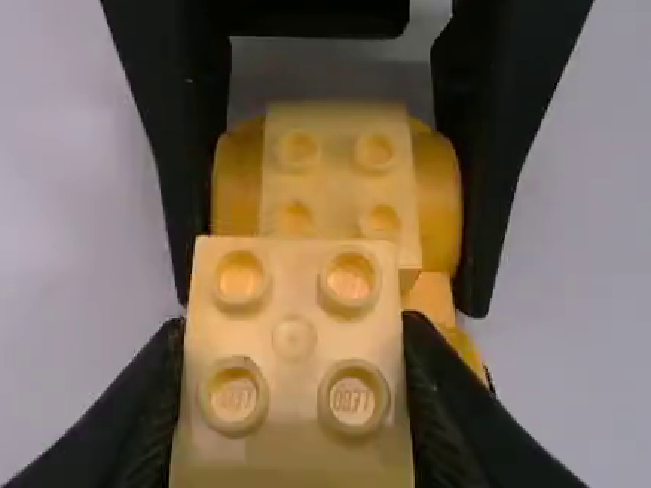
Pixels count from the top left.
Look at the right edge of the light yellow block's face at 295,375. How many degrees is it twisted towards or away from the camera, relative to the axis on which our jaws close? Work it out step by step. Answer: Normal (right, down, forward): x=0.03, y=-0.32, z=-0.95
Line between the fingertips: x=1.00, y=-0.01, z=0.05
Result: 1 degree towards.
